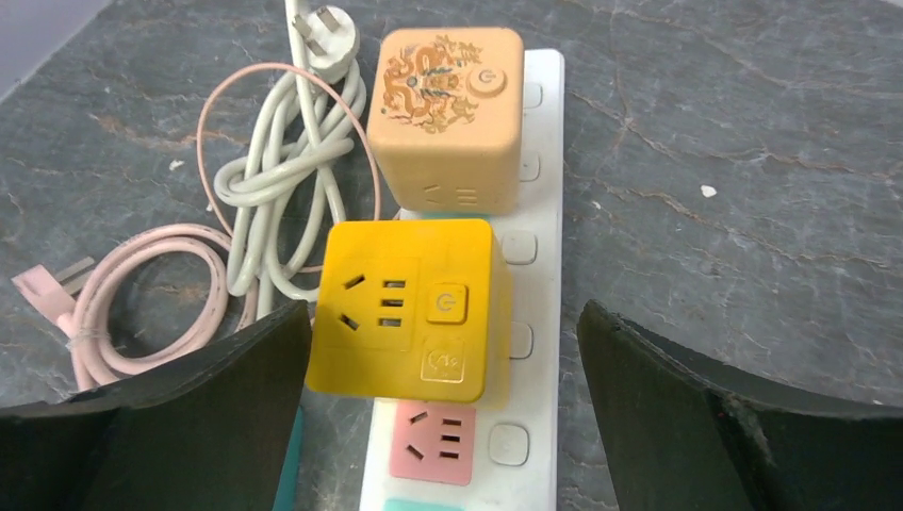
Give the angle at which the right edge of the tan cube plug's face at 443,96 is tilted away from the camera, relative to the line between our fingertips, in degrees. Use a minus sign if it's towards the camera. -6
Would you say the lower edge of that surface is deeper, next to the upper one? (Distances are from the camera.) No.
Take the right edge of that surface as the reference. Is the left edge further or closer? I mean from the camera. Further.
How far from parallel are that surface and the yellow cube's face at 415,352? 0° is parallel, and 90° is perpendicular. 7 deg.
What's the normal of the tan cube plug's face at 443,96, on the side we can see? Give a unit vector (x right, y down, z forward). [-0.10, -0.31, -0.94]
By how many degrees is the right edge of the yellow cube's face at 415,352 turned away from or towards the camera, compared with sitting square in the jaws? Towards by 13 deg.
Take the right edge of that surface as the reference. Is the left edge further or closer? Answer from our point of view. Further.
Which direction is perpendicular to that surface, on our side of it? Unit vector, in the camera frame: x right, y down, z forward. [-0.22, -0.33, -0.92]
